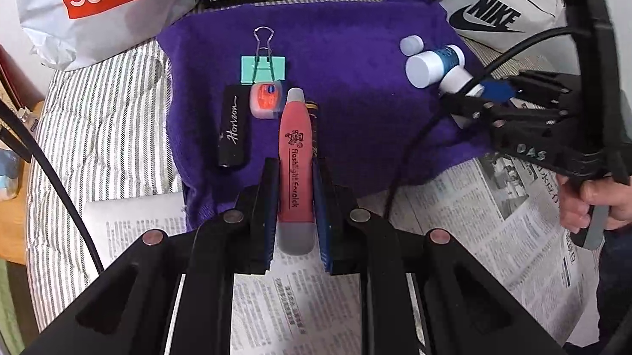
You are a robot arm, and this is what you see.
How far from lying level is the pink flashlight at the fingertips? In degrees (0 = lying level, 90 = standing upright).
6 deg
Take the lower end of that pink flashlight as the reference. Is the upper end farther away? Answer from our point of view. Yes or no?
Yes
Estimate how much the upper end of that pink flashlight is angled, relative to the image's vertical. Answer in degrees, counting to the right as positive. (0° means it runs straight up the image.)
0
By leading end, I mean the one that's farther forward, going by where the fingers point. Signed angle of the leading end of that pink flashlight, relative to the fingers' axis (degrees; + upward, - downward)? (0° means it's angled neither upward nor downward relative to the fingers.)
44
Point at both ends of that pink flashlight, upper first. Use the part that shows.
(295,87) and (296,255)
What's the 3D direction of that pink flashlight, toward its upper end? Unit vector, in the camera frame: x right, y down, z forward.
[-0.03, -0.97, 0.23]
